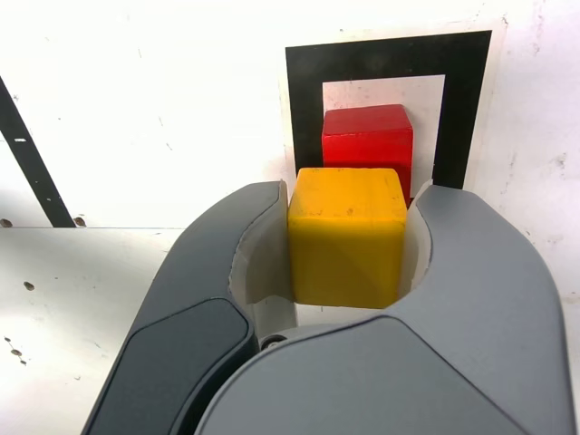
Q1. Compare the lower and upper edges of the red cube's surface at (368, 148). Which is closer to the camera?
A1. upper

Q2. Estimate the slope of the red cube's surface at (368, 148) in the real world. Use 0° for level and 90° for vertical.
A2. 4°

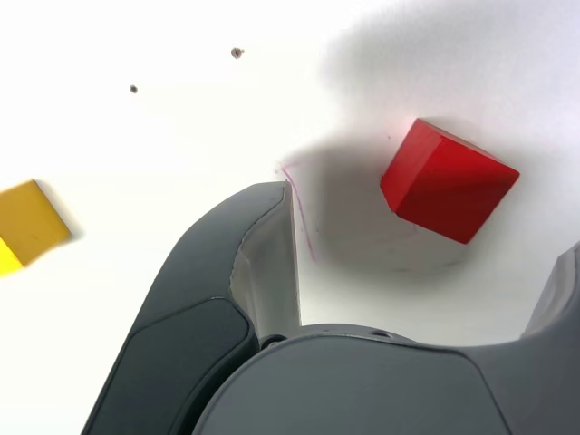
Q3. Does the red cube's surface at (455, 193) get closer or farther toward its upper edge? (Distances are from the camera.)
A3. closer

